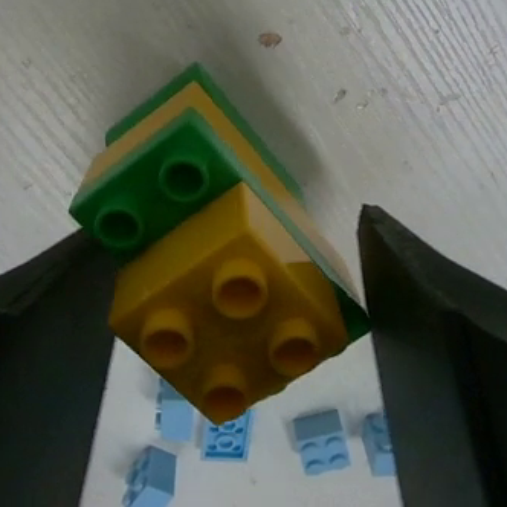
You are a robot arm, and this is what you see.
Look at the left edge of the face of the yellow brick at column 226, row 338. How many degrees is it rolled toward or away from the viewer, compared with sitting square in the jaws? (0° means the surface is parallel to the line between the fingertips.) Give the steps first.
Normal (right, down, forward): [0.05, 0.47, -0.88]
Line between the fingertips: [1.00, -0.01, -0.03]
Result: toward by 4 degrees
